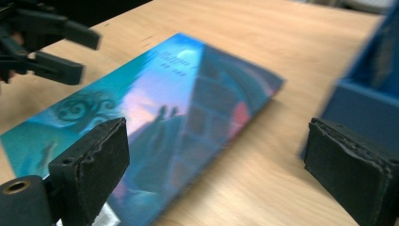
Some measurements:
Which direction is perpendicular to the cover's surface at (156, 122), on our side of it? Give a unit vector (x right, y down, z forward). x=-0.06, y=-0.65, z=-0.76
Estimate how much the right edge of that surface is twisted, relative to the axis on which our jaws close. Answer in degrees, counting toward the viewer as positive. 4
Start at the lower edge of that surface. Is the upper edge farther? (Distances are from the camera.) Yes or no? Yes
